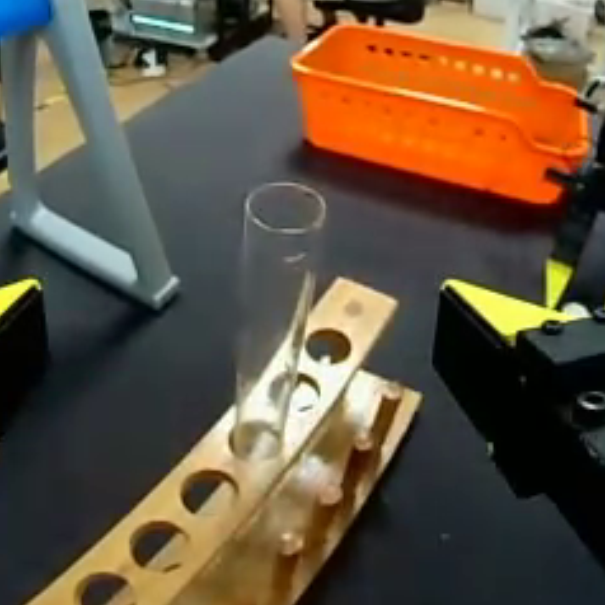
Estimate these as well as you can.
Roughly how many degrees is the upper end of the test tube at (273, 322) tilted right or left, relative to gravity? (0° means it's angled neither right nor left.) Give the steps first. Ends: upper (288, 183); lower (254, 459)
Axis, lower to upper (right, down, forward): [0.10, -0.67, -0.74]
Up: [0.06, -0.66, -0.75]
Result: 3° right
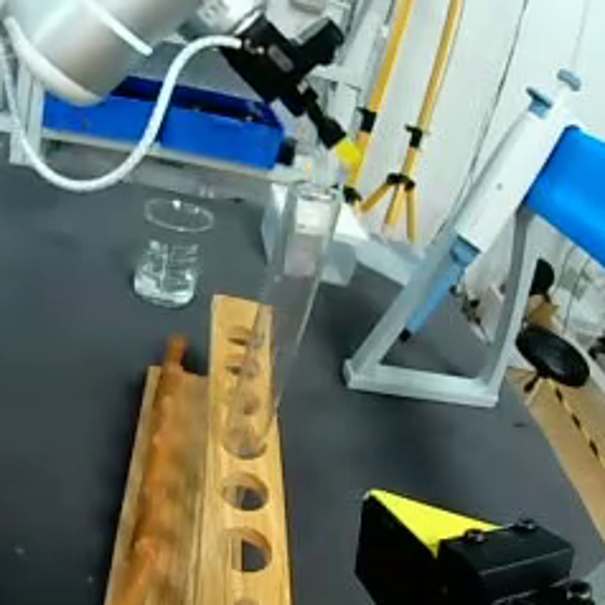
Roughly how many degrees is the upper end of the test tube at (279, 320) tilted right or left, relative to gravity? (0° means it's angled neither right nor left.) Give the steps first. Ends: upper (321, 183); lower (232, 455)
Axis, lower to upper (right, down, forward): [0.29, -0.84, -0.46]
Up: [0.30, -0.84, -0.45]
Result: 1° left
